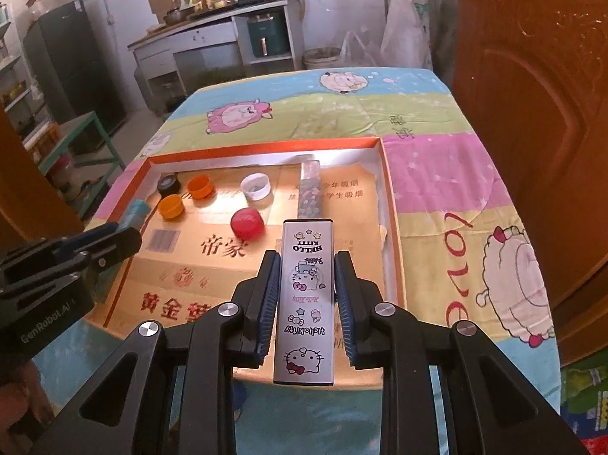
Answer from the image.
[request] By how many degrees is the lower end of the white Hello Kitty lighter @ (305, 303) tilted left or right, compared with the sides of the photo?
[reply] left by 2 degrees
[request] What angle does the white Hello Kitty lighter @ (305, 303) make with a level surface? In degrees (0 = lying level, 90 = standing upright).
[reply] 9 degrees
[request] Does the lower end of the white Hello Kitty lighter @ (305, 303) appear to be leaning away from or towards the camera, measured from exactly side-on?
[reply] towards the camera
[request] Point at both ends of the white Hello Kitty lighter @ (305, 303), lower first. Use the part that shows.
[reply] (303, 385) and (308, 219)
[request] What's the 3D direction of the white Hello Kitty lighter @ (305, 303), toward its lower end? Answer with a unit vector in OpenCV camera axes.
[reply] (-0.04, 0.88, -0.47)
